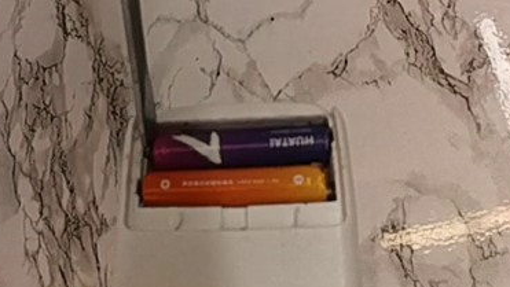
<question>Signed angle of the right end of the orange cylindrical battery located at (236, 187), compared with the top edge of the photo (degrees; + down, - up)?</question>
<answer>-3</answer>
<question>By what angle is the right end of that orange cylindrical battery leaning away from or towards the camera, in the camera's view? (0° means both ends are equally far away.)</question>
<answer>towards by 5 deg</answer>
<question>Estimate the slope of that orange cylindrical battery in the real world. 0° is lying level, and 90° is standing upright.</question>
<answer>14 deg</answer>
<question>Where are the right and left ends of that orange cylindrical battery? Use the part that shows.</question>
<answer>(328, 182) and (143, 191)</answer>
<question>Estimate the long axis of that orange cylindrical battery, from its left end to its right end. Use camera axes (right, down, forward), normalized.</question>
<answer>[1.00, -0.06, -0.03]</answer>
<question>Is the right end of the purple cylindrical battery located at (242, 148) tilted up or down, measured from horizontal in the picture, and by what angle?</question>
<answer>up by 1 deg</answer>
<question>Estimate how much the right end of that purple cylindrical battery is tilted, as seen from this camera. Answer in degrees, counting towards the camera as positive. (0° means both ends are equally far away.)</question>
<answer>4</answer>
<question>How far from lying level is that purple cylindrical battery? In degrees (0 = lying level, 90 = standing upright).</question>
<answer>15 deg</answer>
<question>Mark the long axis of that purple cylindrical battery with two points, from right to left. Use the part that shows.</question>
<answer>(331, 145) and (152, 150)</answer>
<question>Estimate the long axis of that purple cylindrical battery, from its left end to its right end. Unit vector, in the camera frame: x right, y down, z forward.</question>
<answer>[1.00, -0.03, -0.04]</answer>
